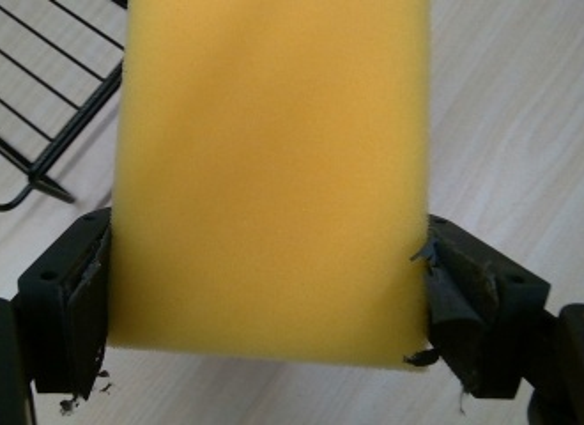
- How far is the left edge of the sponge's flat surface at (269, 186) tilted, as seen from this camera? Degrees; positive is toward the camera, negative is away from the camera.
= 4
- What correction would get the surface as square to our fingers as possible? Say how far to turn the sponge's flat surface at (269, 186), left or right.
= turn it 2 degrees right
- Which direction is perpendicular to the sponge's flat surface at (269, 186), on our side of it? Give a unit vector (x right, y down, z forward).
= (0.13, -0.03, -0.99)
